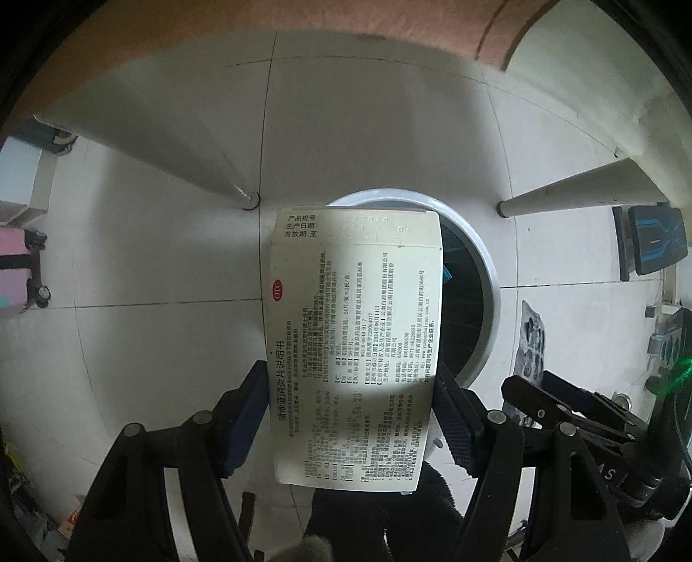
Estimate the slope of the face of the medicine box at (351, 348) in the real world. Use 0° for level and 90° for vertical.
8°
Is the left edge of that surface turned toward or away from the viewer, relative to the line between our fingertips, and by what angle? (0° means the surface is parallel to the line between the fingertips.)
0°
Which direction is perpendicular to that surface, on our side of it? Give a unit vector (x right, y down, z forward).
x=-0.01, y=-0.05, z=-1.00
